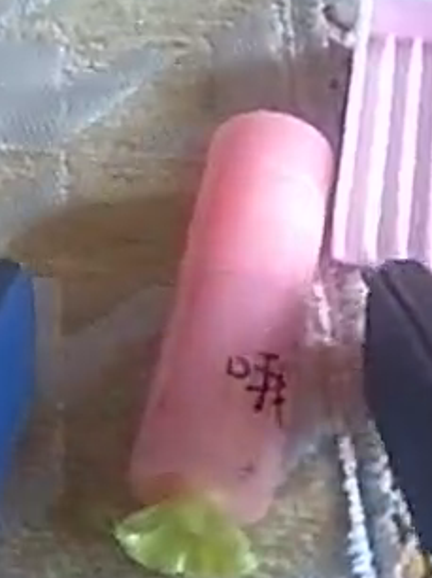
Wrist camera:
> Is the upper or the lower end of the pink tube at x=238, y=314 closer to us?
the lower end
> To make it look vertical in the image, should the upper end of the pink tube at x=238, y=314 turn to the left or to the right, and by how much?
turn it to the left by 14 degrees
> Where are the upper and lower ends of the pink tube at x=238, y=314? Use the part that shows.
x=287, y=114 and x=188, y=512
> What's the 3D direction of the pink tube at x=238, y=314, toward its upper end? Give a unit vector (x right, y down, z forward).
x=0.21, y=-0.83, z=0.52
